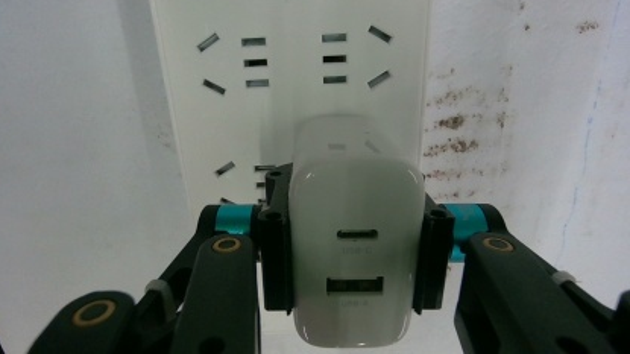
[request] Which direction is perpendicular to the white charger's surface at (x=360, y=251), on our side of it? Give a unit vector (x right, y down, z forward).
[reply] x=0.01, y=0.33, z=-0.94
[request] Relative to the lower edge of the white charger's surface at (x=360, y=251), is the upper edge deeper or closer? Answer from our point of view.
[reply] closer
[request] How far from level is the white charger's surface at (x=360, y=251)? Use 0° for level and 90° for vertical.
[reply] 1°
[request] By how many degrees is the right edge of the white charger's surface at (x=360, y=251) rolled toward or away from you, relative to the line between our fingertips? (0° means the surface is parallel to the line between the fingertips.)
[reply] 1° toward
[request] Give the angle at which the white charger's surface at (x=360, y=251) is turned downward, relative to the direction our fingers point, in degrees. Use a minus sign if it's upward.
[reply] 1
